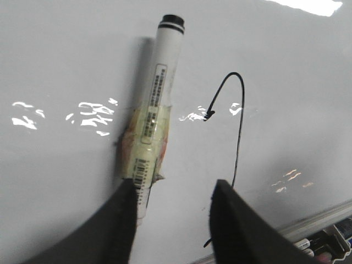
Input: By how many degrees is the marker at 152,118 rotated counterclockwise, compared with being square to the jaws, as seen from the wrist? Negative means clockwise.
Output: -9
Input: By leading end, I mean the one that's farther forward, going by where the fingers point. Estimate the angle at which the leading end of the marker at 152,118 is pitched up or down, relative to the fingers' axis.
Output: Up by 66 degrees
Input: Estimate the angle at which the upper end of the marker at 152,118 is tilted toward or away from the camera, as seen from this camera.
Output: Away from the camera by 4 degrees
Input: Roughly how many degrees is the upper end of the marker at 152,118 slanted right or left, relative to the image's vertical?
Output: Right by 10 degrees
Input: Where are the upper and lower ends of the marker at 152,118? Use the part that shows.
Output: 170,14 and 133,224
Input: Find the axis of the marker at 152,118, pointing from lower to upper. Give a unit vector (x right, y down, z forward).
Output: x=0.17, y=-0.99, z=0.03
